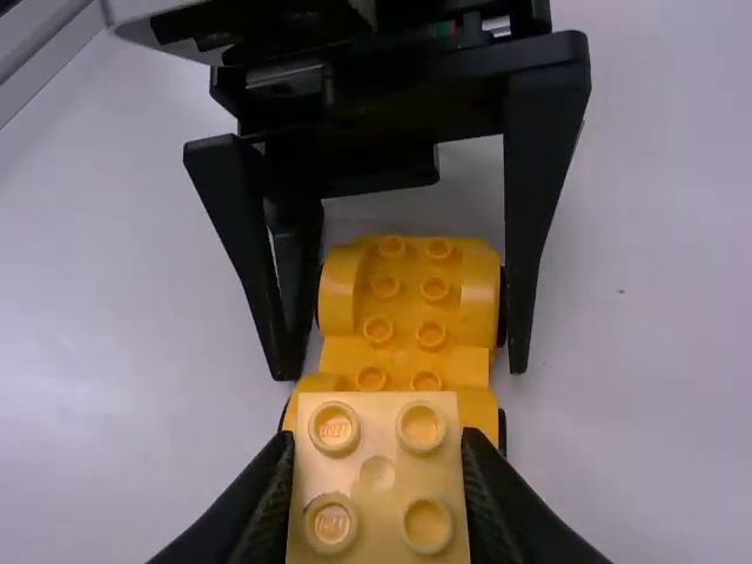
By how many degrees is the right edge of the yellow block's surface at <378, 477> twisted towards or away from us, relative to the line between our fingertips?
2° towards
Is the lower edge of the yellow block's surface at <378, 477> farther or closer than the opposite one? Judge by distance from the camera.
closer
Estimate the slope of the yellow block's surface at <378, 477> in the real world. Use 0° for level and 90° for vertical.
6°
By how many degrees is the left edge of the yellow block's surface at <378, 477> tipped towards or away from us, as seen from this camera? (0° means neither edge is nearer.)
2° away
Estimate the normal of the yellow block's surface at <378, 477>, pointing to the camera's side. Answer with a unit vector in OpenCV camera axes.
x=-0.04, y=-0.55, z=-0.83
